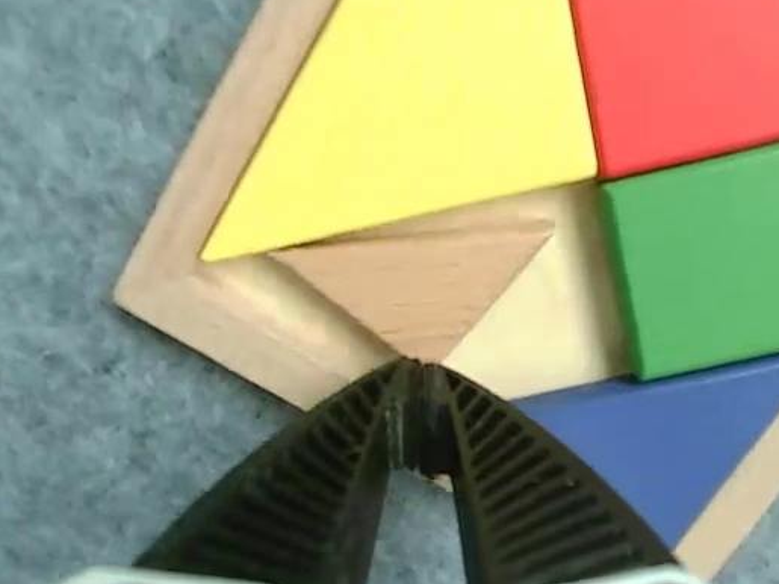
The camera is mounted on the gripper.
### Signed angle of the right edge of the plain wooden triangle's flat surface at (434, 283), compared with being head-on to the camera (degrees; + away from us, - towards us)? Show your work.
Normal (right, down, forward): (-0.07, 0.23, -0.97)
Result: -1

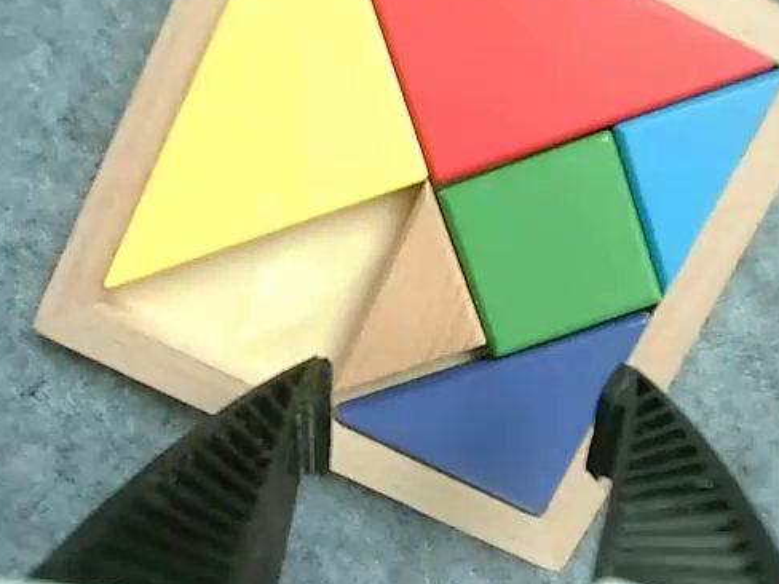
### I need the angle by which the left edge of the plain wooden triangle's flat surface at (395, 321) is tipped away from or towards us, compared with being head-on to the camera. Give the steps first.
Normal (right, down, forward): (-0.08, 0.21, -0.97)
Result: 4 degrees away from us.

